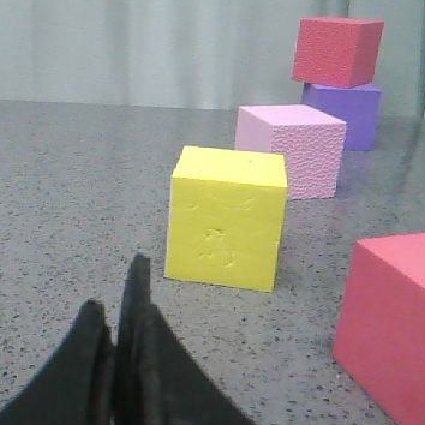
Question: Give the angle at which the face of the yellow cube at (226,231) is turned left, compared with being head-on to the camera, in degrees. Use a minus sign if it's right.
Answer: 4

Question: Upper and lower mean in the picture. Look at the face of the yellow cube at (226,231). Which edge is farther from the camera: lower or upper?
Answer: lower

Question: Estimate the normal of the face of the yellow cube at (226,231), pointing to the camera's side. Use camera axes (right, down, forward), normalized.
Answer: x=-0.08, y=0.37, z=-0.92

